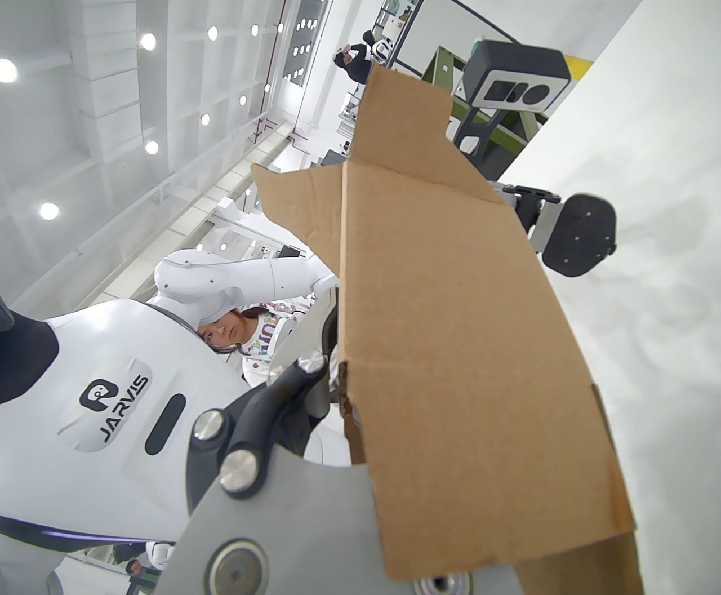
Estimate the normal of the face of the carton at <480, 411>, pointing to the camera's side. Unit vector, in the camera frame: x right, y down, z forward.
[0.06, -0.49, -0.87]
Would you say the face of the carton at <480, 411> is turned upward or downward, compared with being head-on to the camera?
Upward
